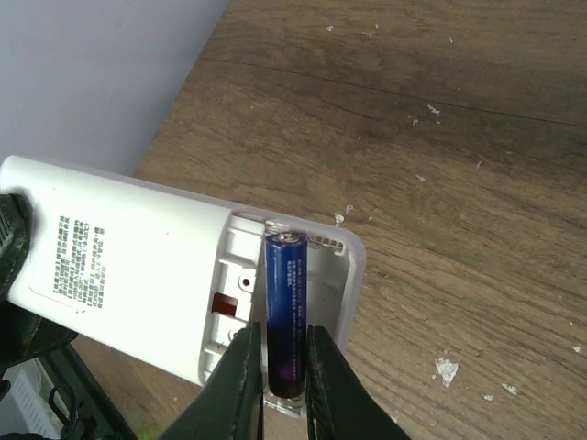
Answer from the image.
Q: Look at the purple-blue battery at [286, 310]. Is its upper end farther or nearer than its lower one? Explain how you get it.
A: Ends: upper [286, 232]; lower [287, 397]
Axis, lower to upper (right, down, forward): [0.00, -0.96, -0.27]
Result: nearer
